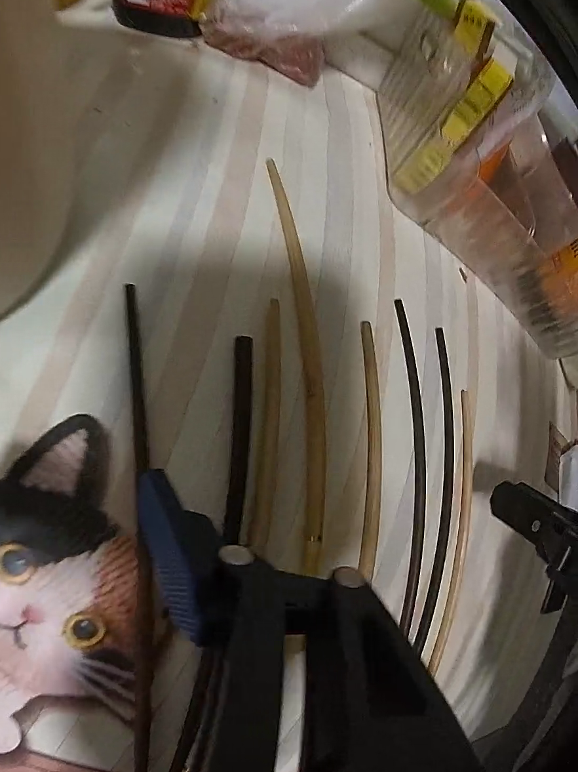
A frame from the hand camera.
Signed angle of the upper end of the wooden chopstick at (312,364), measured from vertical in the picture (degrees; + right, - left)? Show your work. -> Ends: upper (269,158); lower (308,574)
Result: -5
